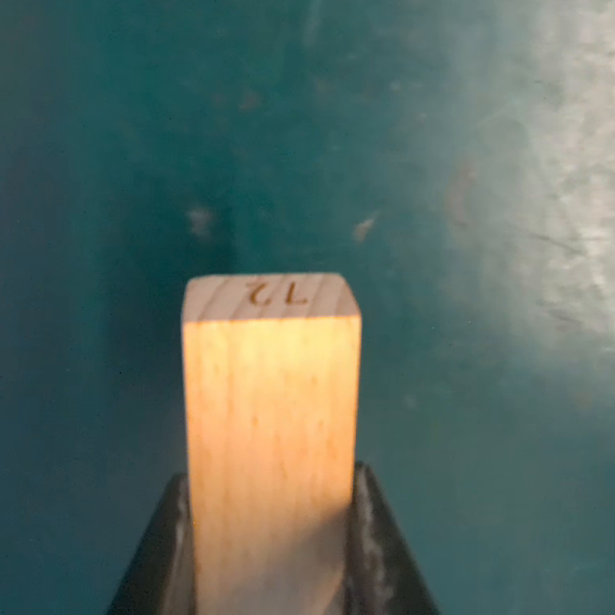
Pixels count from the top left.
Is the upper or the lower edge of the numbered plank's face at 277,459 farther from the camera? the lower edge
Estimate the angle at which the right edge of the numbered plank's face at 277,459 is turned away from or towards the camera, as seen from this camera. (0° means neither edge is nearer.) 2° away from the camera
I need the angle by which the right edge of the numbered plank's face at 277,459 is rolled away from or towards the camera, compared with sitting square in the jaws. 0°
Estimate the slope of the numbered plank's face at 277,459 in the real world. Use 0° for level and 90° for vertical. 8°
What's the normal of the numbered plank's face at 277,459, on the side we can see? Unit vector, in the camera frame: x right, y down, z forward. (0.09, 0.40, -0.91)
